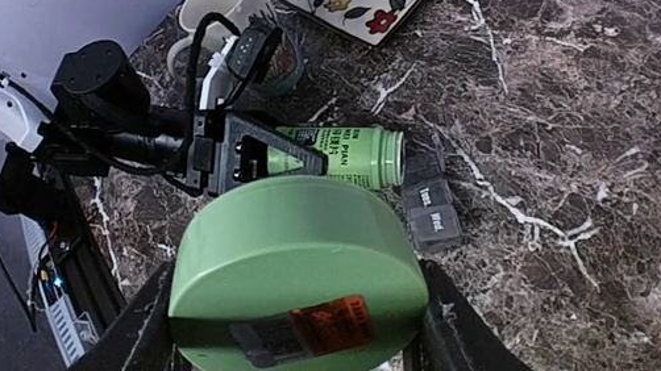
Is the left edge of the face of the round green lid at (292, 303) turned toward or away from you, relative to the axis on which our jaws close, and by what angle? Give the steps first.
Normal (right, down, forward): (0.15, 0.58, -0.80)
Line between the fingertips: (1.00, -0.01, 0.07)
Result: 5° toward me

